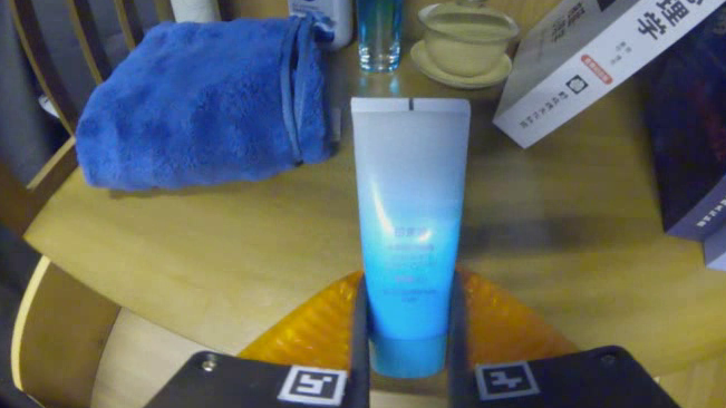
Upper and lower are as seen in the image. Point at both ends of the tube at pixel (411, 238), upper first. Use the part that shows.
(412, 98) and (409, 377)

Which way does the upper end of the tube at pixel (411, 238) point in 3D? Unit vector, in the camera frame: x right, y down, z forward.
[-0.02, -0.94, -0.33]

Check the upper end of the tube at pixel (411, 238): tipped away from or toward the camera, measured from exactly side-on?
Toward.

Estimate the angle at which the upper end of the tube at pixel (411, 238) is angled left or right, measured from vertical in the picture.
Right by 1°.

